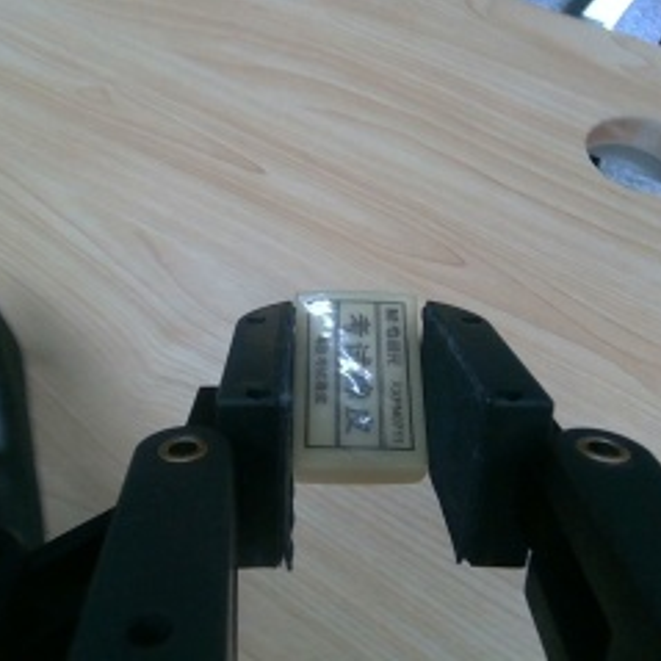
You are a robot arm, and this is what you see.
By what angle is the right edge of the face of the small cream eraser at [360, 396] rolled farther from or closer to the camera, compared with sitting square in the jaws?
1° closer to the camera
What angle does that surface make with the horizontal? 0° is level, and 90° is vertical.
4°
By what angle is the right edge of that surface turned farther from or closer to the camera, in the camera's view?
5° farther from the camera
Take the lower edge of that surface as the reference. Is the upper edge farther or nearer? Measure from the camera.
farther
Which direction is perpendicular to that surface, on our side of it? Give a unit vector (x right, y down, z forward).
(0.03, -0.45, -0.89)
